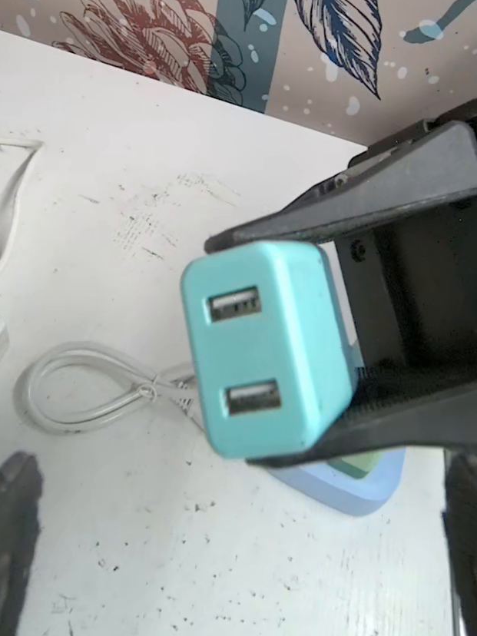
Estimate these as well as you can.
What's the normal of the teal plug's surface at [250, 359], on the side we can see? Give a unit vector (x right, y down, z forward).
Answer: [-0.32, 0.16, -0.93]
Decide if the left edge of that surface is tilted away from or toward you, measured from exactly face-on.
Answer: away from me
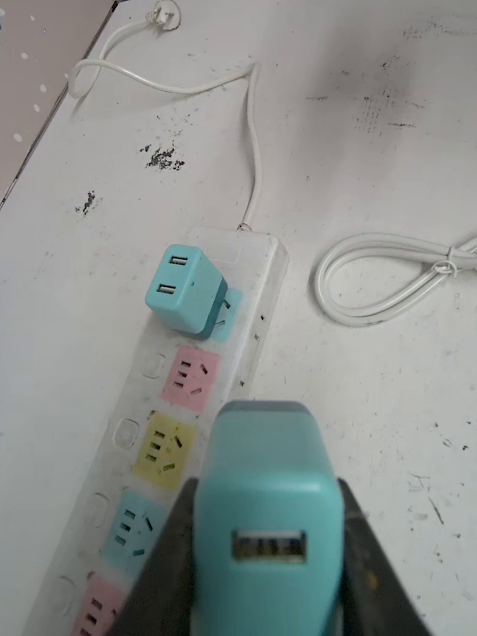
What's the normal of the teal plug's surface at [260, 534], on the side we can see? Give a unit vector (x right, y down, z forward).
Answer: [-0.09, 0.09, -0.99]
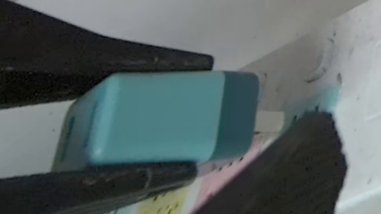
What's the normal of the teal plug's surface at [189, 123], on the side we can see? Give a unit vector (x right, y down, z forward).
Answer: [0.42, -0.18, -0.89]
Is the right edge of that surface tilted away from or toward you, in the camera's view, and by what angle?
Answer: 25 degrees away from me
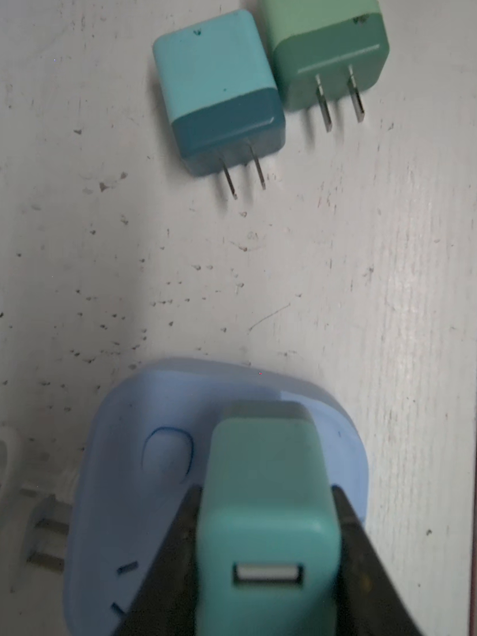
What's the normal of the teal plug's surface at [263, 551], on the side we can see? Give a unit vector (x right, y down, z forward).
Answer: [-0.05, 0.29, -0.95]
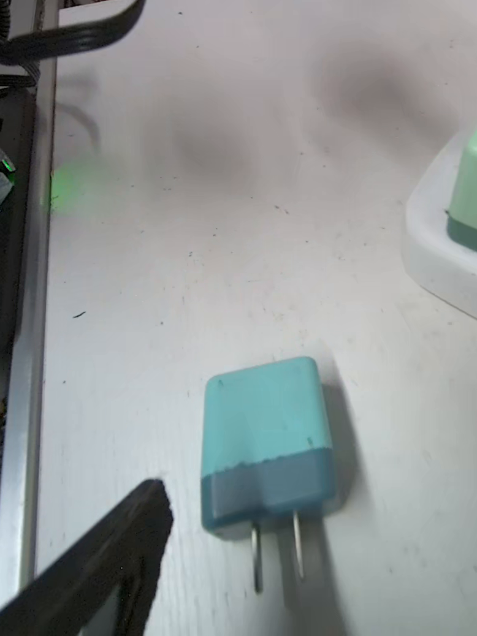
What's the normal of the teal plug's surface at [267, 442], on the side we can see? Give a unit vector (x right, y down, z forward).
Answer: [-0.25, -0.53, -0.81]
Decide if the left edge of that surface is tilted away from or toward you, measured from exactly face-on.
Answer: away from me
